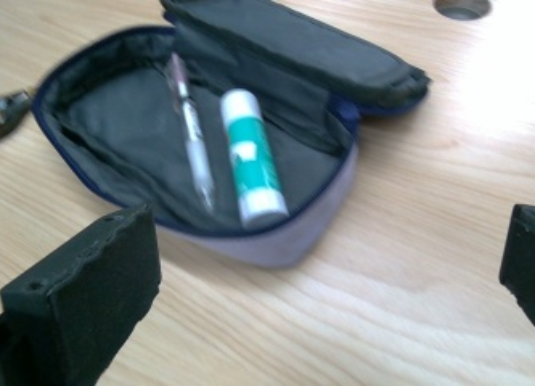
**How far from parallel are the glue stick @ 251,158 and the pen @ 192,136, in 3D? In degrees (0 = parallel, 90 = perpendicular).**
5°

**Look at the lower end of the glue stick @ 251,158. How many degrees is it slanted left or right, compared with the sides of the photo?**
14° right

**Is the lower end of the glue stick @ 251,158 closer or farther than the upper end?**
closer

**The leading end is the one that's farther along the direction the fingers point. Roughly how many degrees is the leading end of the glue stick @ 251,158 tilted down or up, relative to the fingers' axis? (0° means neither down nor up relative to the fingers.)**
39° up

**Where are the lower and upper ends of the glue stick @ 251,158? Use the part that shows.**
267,224 and 234,89

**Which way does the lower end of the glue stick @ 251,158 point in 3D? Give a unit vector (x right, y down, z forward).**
(0.21, 0.81, -0.55)

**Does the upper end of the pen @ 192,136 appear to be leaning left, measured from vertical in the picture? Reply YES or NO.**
YES

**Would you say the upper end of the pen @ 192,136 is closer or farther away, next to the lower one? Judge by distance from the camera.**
farther away

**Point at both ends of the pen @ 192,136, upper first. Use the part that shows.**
172,53 and 211,211

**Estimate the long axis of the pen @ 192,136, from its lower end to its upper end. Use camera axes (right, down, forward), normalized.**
(-0.29, -0.81, 0.51)

